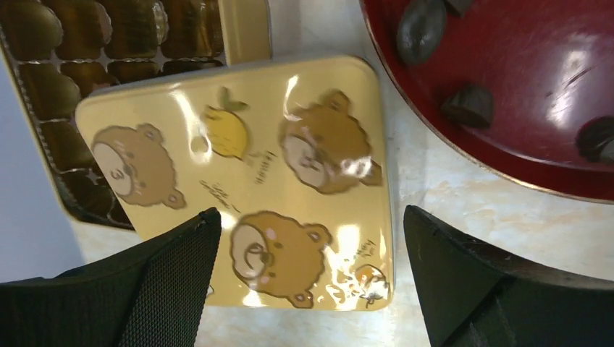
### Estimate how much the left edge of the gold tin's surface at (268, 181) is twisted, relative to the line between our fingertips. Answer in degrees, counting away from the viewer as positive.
10

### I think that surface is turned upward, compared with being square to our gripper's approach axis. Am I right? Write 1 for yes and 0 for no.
1

